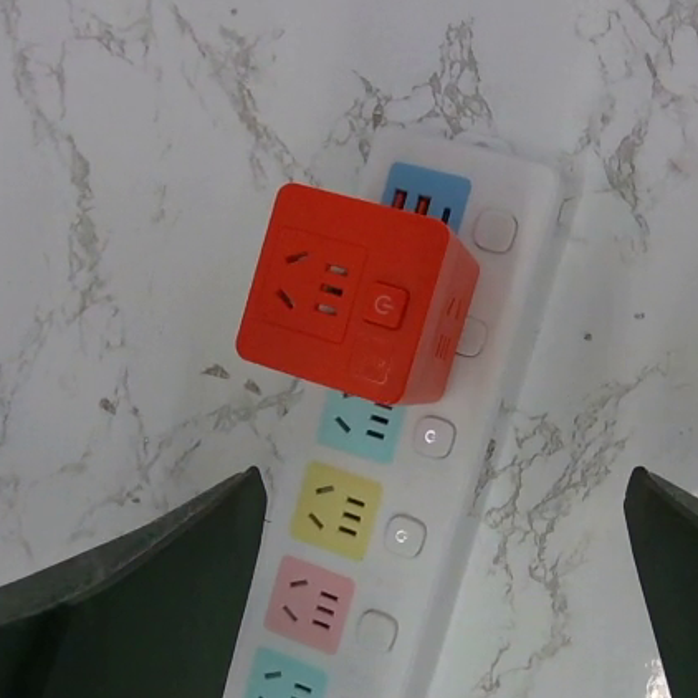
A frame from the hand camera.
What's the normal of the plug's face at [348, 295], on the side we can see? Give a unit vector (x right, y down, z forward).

x=-0.35, y=-0.08, z=-0.94

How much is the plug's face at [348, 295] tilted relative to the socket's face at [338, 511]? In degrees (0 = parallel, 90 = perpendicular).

2 degrees.

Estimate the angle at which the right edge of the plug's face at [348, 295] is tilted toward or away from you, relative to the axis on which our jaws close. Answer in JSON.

{"direction": "toward", "degrees": 12}

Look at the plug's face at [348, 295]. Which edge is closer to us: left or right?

Right.

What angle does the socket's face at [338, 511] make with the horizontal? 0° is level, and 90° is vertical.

0 degrees.

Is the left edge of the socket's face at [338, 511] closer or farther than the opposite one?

Farther.

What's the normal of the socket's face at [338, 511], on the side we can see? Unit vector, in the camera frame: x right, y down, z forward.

x=-0.34, y=-0.05, z=-0.94

